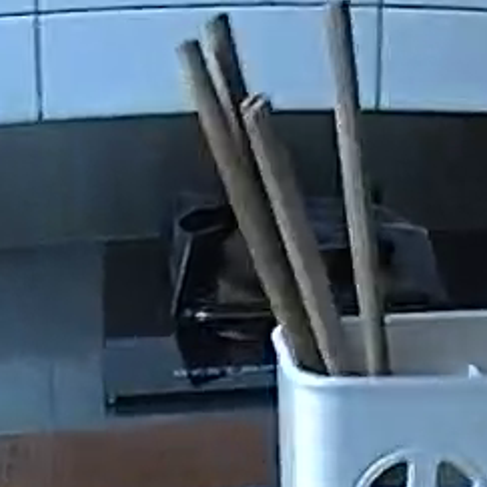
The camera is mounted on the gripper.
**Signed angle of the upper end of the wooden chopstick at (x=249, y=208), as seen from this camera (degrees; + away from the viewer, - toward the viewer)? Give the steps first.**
Ends: upper (x=184, y=41); lower (x=312, y=377)
Axis, lower to upper (right, down, forward): [-0.35, -0.93, -0.13]
Result: -6

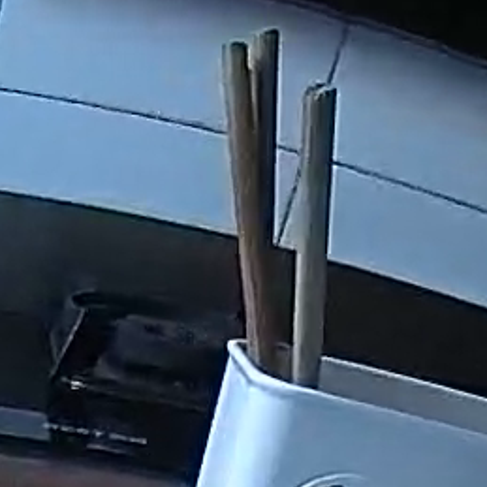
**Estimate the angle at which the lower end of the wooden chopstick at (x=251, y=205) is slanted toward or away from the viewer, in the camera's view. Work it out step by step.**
Ends: lower (x=264, y=373); upper (x=236, y=40)
Axis, upper to lower (right, down, forward): [0.07, 1.00, 0.01]
Result: Toward by 1°

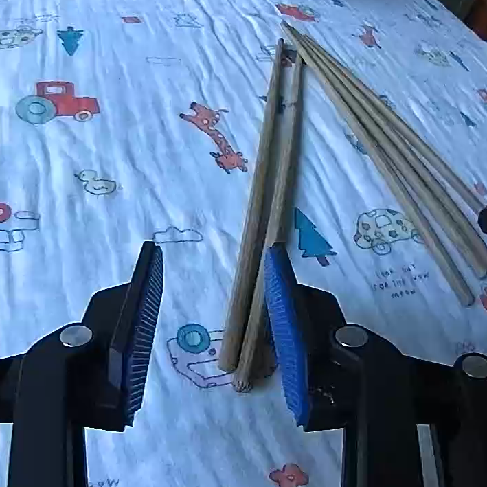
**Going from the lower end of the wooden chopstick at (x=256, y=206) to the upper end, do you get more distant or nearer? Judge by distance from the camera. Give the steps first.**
Ends: upper (x=280, y=39); lower (x=227, y=371)
Axis, lower to upper (right, down, forward): [0.14, -0.83, 0.54]
Result: More distant

